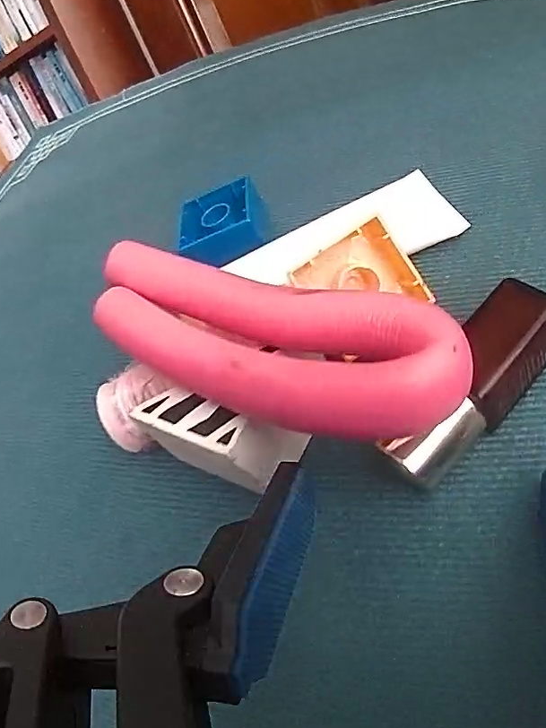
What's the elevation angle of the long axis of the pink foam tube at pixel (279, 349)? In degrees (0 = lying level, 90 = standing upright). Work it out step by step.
Ends: left (96, 294); right (466, 400)
Axis, right to left (right, down, forward): (-0.76, -0.23, 0.61)
Up: (-0.44, -0.57, -0.70)
Result: 2°.
